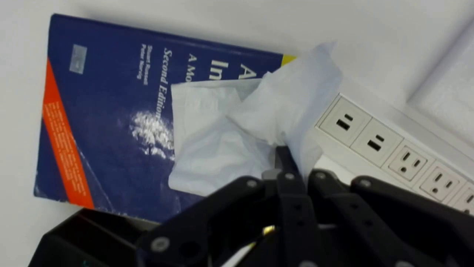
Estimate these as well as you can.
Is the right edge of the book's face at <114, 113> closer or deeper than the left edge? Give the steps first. Normal (right, down, forward): x=-0.11, y=0.14, z=-0.98
Result: Closer.
